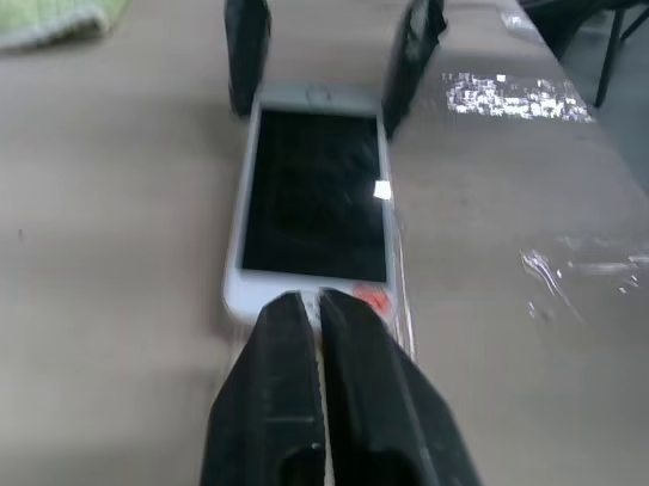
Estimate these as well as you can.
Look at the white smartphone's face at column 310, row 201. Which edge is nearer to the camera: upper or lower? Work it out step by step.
Normal (right, down, forward): x=0.15, y=-0.61, z=-0.78
Result: The lower edge.

